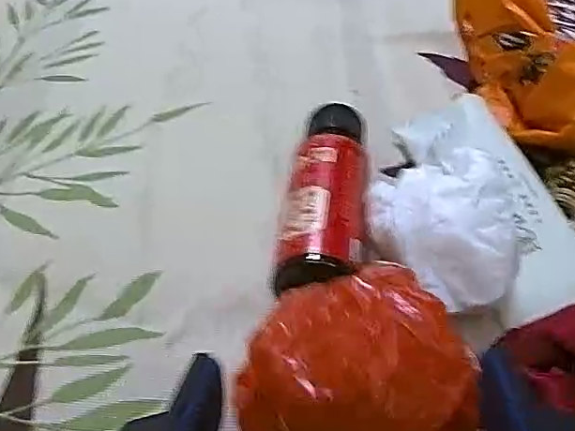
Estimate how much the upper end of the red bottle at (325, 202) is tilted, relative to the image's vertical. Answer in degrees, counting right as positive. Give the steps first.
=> Ends: upper (344, 104); lower (307, 299)
Result: 11
